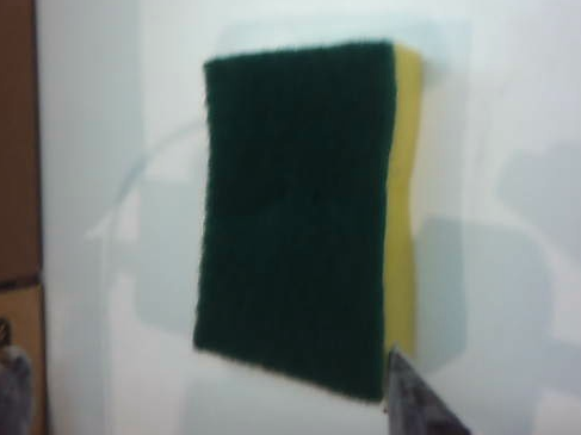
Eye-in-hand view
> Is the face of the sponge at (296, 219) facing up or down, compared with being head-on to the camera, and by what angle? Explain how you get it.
Normal (right, down, forward): x=-0.51, y=0.08, z=-0.86
Result: down by 5 degrees
